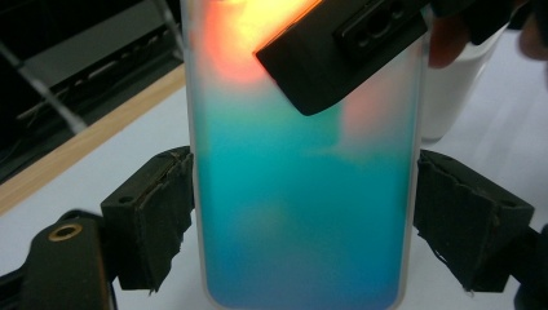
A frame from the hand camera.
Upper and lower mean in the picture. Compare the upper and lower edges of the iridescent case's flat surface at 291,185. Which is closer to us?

Upper.

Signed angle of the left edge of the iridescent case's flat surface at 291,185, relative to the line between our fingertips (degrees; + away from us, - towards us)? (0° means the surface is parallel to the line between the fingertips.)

2

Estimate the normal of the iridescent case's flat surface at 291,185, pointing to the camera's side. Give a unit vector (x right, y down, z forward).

x=-0.04, y=0.19, z=-0.98

